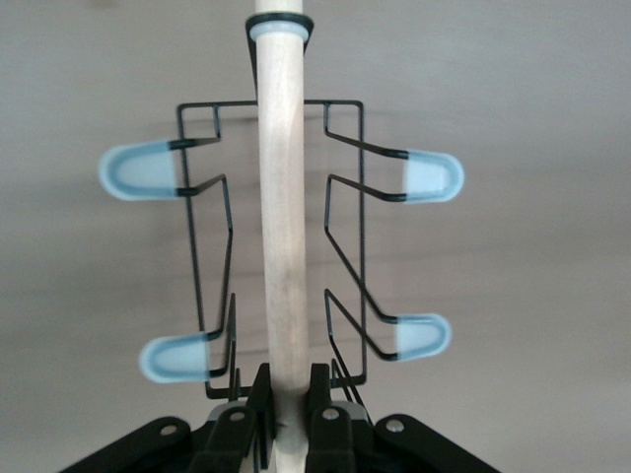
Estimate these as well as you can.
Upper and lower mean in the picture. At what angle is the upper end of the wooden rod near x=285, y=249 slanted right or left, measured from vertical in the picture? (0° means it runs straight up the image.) Left by 2°
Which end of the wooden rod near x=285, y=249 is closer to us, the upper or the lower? Upper
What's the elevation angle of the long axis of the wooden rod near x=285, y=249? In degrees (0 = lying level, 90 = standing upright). 7°
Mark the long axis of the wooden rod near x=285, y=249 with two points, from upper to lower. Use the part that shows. x=280, y=32 and x=291, y=472
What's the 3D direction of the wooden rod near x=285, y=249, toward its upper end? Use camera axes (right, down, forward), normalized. [-0.01, -0.98, -0.18]
